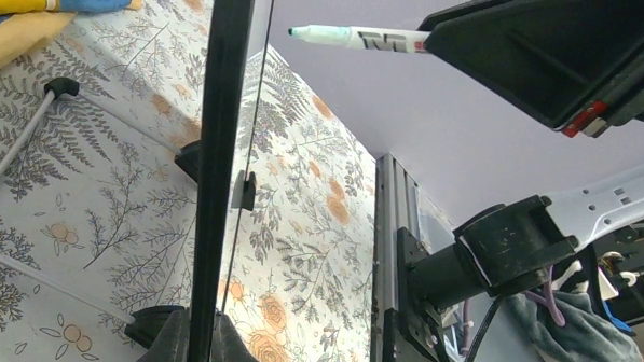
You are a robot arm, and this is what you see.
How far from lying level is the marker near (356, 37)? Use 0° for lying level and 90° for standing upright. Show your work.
Ends: left (288, 32); right (428, 43)
Axis, right to left (right, down, forward): x=-0.98, y=-0.11, z=-0.14
Up: x=0.74, y=-0.56, z=-0.37
Result: 38°.
